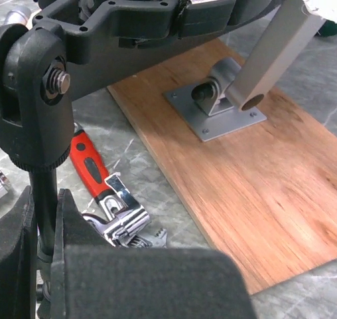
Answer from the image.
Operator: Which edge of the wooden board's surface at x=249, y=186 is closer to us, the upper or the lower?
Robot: lower
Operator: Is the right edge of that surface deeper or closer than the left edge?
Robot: deeper
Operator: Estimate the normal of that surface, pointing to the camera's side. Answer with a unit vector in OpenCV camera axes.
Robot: [0.20, -0.56, -0.80]
